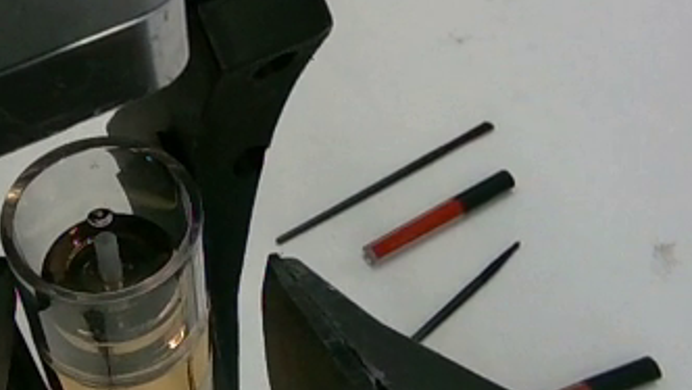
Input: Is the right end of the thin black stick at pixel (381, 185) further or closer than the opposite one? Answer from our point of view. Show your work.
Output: Ends: right (491, 124); left (277, 242)
Axis, left to right (right, down, forward): (0.83, -0.47, 0.30)
Result: further
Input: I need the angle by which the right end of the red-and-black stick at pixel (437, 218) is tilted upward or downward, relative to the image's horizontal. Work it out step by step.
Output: Ends: right (512, 176); left (366, 258)
Result: 29° upward
